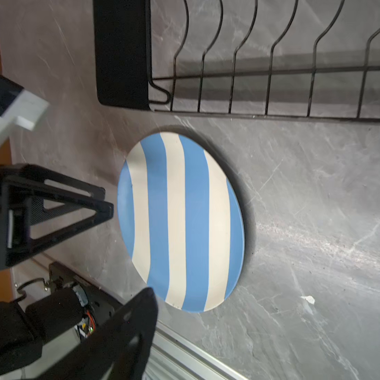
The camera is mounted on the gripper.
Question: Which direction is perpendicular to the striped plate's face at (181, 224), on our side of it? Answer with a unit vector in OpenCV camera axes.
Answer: [-0.70, 0.19, -0.69]

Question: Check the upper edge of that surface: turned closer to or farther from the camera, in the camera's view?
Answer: closer

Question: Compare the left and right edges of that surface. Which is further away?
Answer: left

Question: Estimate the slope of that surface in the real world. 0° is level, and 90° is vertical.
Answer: 0°

